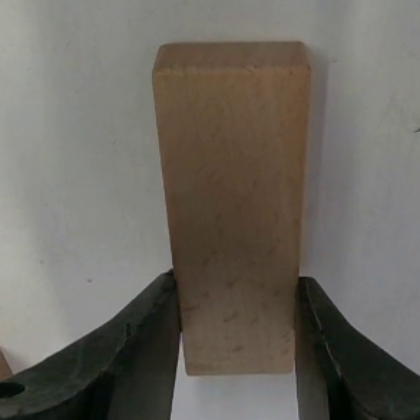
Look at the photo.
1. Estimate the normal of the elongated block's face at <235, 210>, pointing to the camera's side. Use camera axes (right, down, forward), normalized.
[-0.07, 0.58, -0.81]
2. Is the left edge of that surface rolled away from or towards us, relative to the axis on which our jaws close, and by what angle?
1 deg towards
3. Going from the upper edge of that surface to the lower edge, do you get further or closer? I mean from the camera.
Further
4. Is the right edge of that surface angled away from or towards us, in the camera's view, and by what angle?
2 deg towards
